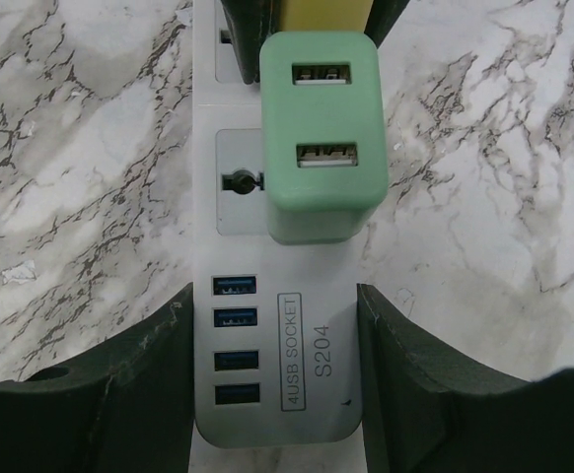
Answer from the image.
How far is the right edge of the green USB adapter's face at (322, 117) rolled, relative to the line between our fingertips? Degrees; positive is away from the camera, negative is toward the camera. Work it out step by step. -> Normal (right, down, forward): [0.03, -0.20, -0.98]
Line between the fingertips: [1.00, 0.00, -0.03]
Result: 3
